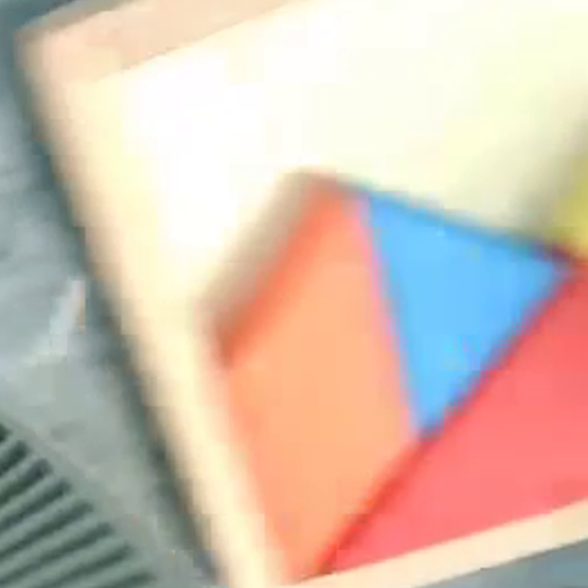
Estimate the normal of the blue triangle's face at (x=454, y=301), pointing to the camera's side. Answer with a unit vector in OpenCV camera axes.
[0.30, 0.50, -0.81]
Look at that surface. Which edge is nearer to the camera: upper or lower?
The upper edge
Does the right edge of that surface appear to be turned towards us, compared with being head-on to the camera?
No
